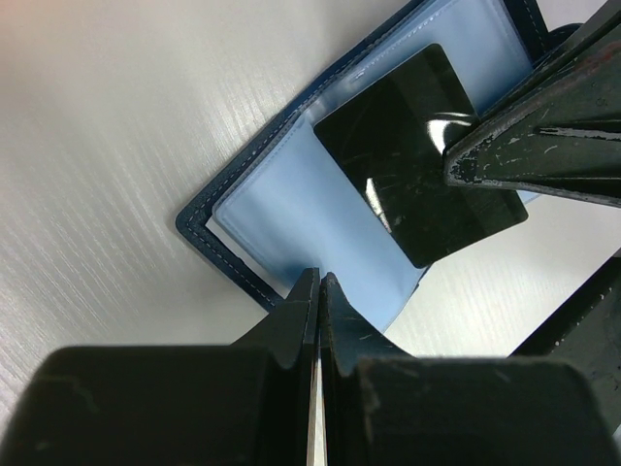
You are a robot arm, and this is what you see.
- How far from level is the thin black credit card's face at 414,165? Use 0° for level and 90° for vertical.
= 29 deg.
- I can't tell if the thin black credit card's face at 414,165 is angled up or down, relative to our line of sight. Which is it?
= Down.
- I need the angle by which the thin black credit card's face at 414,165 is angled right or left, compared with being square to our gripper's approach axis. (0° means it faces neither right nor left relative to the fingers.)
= 3 deg right.
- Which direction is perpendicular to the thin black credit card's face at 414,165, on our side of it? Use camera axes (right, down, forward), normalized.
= x=0.01, y=0.39, z=-0.92
